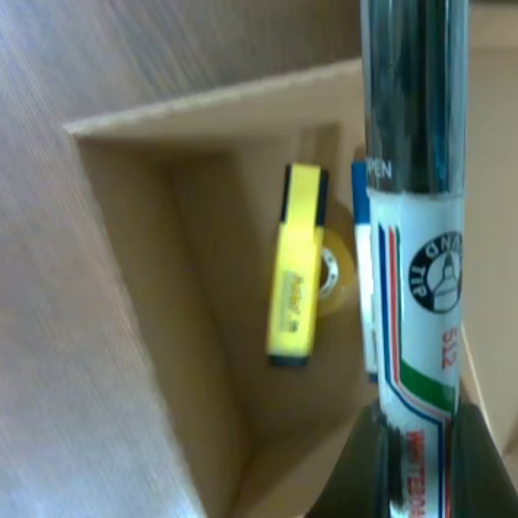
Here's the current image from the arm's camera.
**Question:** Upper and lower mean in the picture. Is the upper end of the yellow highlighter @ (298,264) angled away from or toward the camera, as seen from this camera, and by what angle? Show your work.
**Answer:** Ends: upper (309,164); lower (287,365)
Axis, lower to upper (right, down, forward): (0.10, -0.99, -0.08)
Result: toward by 5 degrees

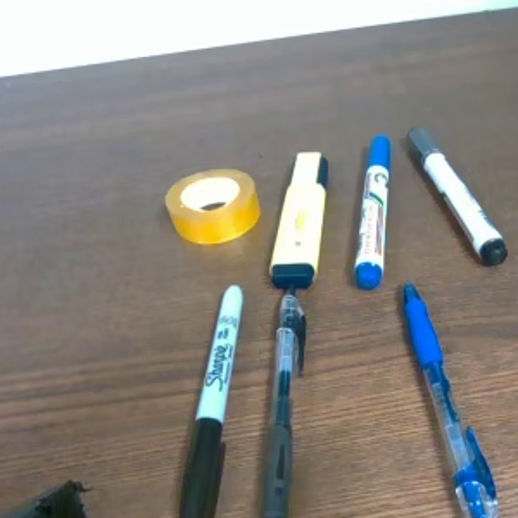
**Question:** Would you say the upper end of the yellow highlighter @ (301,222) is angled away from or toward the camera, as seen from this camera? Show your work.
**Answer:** Ends: upper (313,151); lower (290,290)
Axis, lower to upper (right, down, forward): (0.16, -0.69, 0.70)
Result: away

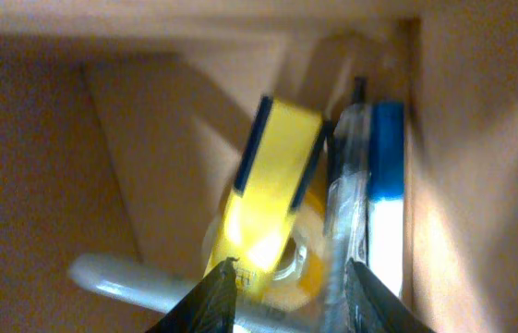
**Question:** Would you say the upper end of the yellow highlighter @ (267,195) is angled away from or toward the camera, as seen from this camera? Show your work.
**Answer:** Ends: upper (295,104); lower (236,293)
Axis, lower to upper (right, down, forward): (0.27, -0.91, -0.31)
Result: toward

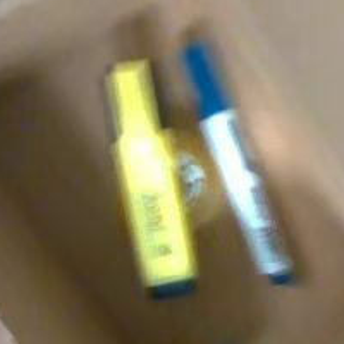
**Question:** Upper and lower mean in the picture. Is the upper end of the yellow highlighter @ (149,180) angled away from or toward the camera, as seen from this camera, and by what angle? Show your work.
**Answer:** Ends: upper (127,61); lower (172,297)
Axis, lower to upper (right, down, forward): (-0.17, -0.98, -0.08)
Result: toward by 6 degrees

